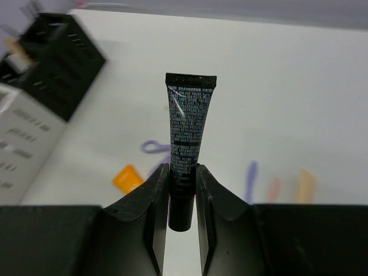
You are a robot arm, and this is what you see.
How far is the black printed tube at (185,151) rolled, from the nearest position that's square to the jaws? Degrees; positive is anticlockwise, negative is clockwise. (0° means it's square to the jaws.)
-6

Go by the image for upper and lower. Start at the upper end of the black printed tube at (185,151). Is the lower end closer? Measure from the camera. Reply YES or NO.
NO

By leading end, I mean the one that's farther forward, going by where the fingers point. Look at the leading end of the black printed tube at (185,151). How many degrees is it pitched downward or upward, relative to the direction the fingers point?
59° upward

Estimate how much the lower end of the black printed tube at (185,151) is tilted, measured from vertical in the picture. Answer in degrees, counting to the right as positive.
-5

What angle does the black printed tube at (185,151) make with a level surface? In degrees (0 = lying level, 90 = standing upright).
41°

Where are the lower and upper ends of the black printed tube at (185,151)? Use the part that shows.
(178,231) and (192,74)

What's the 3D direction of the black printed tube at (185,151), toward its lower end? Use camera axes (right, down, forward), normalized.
x=-0.08, y=0.95, z=0.32

